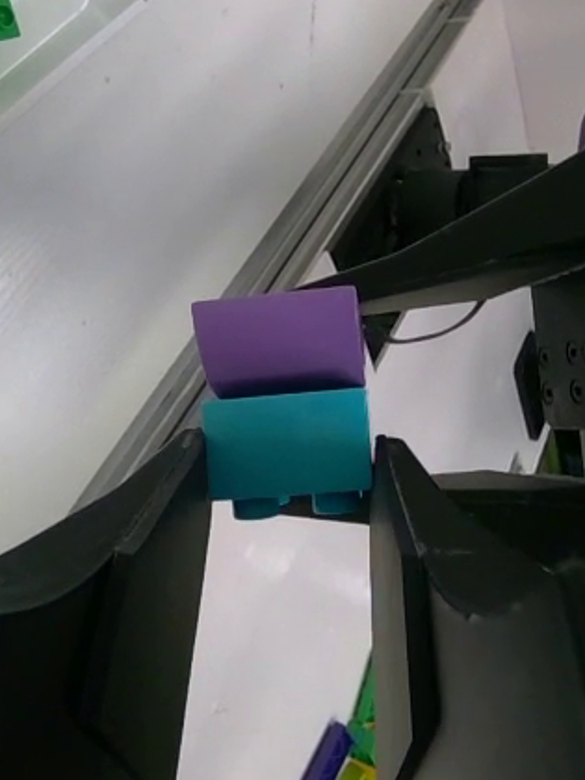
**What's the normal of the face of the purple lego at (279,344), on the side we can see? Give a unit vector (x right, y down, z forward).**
(-0.05, 0.35, -0.93)

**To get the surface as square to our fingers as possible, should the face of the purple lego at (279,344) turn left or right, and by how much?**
Turn it 1 degree right

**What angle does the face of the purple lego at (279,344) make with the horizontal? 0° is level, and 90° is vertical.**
57 degrees

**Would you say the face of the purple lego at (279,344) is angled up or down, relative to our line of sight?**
Down

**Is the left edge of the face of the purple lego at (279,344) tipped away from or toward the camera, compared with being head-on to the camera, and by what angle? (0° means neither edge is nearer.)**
4 degrees away

